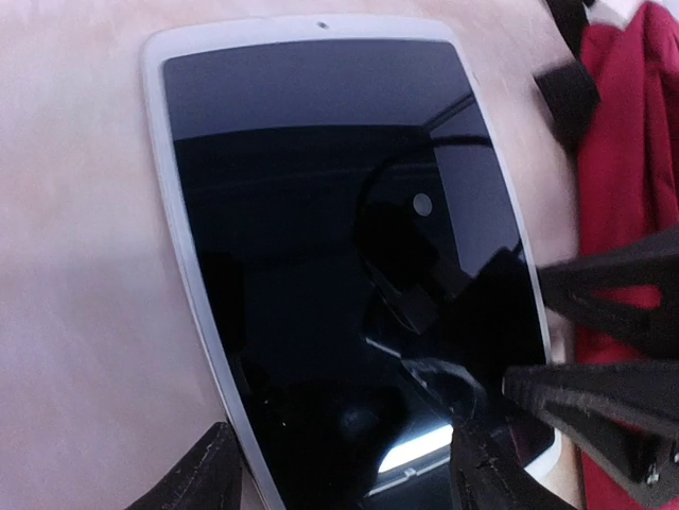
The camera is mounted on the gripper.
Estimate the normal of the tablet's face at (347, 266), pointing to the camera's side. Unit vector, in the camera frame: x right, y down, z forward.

(0.33, -0.10, -0.94)

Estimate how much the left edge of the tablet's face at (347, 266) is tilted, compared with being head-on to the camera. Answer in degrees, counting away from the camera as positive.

-21

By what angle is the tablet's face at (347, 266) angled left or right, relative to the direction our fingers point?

Right by 23 degrees

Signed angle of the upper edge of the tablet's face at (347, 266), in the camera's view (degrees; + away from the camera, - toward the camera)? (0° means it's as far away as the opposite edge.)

5

